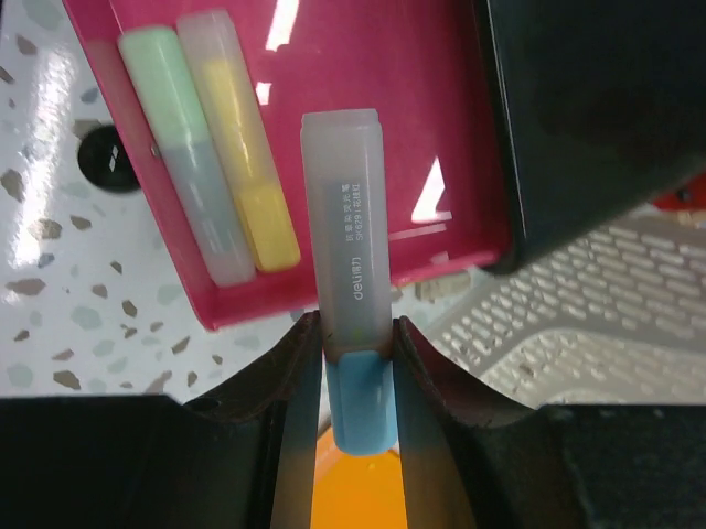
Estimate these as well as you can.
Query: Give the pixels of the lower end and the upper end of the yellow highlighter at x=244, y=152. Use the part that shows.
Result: x=279, y=270 and x=203, y=12
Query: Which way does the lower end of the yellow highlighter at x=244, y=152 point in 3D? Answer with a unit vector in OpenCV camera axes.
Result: x=0.21, y=0.91, z=0.37
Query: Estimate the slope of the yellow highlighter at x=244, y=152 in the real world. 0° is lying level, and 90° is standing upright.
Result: 0°.
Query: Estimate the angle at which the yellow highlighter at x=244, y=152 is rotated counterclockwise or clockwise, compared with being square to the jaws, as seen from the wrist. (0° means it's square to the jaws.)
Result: 13° CCW.
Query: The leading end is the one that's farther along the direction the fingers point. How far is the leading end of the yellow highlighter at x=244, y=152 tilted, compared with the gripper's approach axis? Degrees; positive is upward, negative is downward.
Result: 63
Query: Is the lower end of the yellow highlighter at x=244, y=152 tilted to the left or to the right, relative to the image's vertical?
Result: Right.
